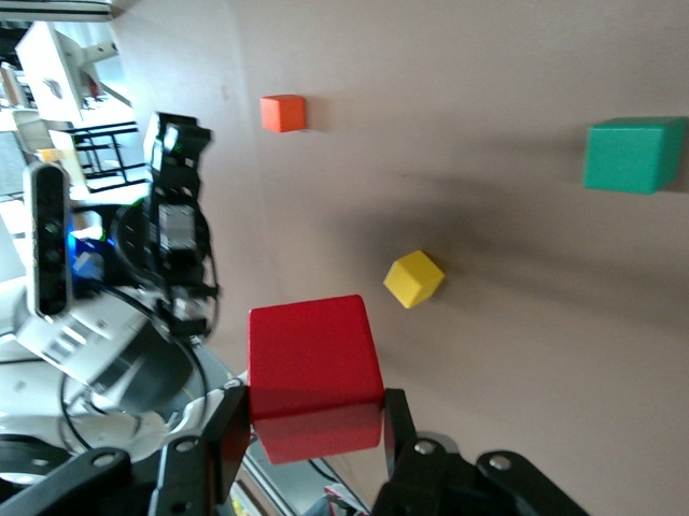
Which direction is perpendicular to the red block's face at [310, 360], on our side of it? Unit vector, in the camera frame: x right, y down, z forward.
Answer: x=-0.04, y=-0.79, z=-0.62
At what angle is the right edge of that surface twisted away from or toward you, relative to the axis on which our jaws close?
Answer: toward by 2°
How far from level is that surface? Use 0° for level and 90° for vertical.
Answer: 82°
